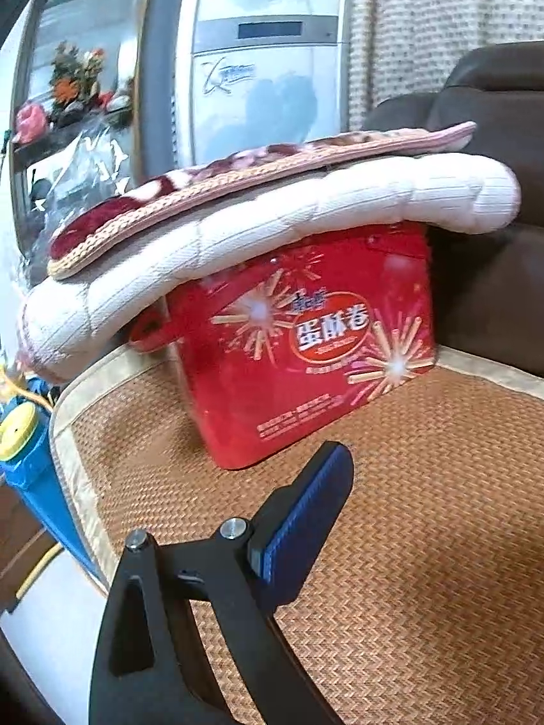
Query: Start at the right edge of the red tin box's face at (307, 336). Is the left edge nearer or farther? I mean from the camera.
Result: nearer
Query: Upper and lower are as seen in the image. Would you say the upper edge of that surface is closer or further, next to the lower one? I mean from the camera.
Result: closer
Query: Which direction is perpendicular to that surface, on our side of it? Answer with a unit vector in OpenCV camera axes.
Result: x=0.37, y=0.27, z=-0.89
